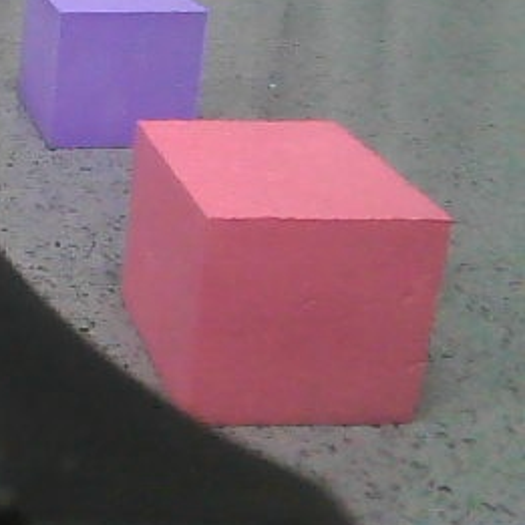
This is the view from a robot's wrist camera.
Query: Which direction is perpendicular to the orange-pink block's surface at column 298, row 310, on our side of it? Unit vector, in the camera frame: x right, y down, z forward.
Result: x=0.31, y=0.51, z=-0.80
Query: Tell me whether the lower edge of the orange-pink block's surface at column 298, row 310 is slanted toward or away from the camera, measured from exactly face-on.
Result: Away from the camera
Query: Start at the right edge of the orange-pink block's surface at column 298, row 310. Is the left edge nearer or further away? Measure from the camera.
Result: Nearer
